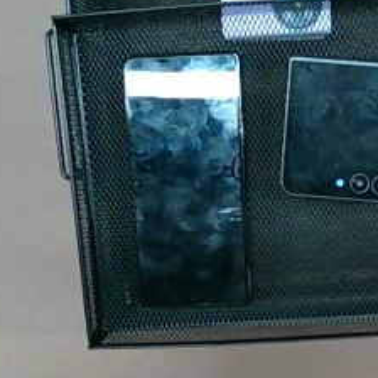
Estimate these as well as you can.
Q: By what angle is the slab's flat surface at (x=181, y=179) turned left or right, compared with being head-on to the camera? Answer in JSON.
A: {"direction": "left", "degrees": 10}
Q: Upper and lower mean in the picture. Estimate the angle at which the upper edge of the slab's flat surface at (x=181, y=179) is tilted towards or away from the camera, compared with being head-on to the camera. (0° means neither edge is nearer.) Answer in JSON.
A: {"direction": "towards", "degrees": 5}
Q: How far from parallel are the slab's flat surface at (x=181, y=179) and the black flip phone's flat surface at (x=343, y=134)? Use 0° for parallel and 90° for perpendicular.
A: 0°
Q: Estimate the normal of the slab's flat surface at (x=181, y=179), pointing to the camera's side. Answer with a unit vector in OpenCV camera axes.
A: (-0.16, 0.10, -0.98)
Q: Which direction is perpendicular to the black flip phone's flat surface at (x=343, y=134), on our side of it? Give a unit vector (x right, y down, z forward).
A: (-0.17, 0.10, -0.98)
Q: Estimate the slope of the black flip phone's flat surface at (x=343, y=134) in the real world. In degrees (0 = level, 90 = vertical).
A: 2°
